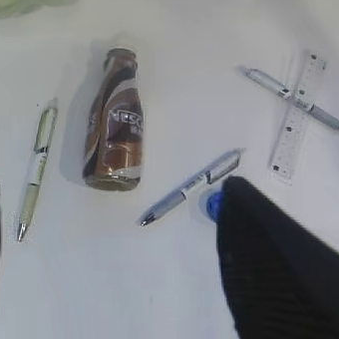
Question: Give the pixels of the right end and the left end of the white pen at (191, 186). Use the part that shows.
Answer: (244, 150) and (139, 222)

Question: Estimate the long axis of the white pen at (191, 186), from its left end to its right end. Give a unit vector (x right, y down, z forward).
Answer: x=0.77, y=-0.51, z=0.38

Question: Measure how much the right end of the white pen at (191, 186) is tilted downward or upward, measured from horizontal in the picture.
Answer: 34° up

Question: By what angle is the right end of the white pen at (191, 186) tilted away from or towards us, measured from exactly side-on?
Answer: 24° away

